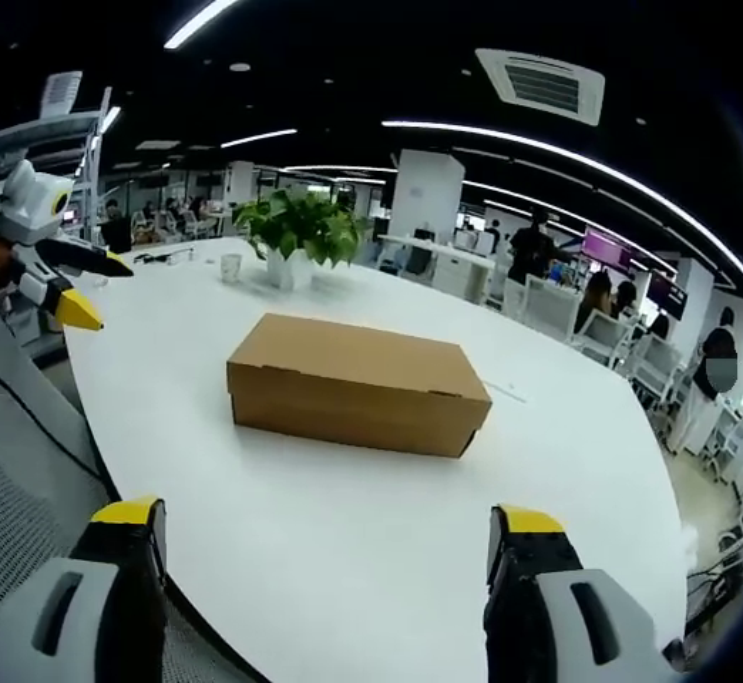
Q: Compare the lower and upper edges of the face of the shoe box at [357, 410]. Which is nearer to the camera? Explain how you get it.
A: Normal (right, down, forward): [0.02, 0.44, -0.90]
Result: Upper
